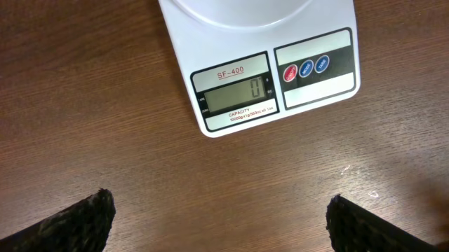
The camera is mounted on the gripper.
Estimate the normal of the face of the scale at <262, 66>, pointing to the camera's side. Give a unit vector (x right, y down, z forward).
(0.08, 0.29, -0.95)
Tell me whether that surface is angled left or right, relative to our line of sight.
right
